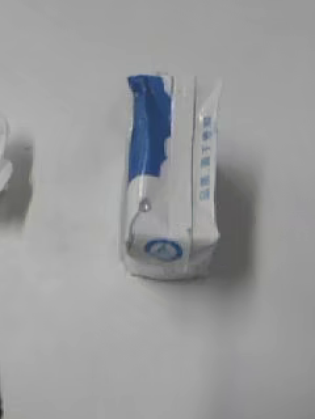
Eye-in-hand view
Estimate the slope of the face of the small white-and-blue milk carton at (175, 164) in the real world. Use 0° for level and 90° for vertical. 9°
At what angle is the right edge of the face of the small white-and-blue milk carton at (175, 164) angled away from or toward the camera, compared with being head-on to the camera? 11° away from the camera
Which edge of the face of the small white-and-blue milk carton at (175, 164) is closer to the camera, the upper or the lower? The lower edge
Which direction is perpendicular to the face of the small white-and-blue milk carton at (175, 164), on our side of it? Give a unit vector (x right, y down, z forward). (0.16, -0.24, -0.96)
